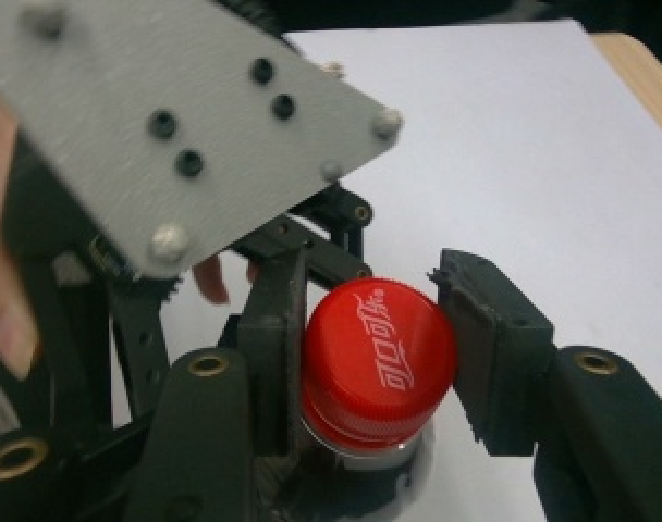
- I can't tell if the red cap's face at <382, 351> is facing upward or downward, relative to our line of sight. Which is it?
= Upward
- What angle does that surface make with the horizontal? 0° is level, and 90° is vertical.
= 5 degrees
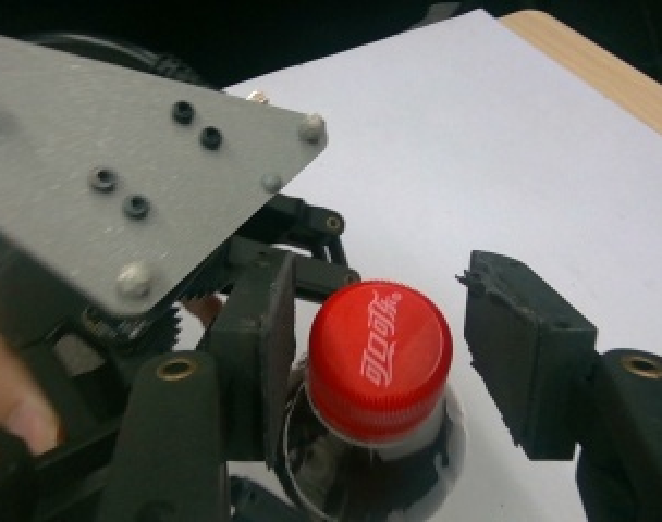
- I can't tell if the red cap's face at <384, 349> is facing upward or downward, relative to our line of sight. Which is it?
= Upward
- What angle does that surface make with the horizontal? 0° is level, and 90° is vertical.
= 7 degrees
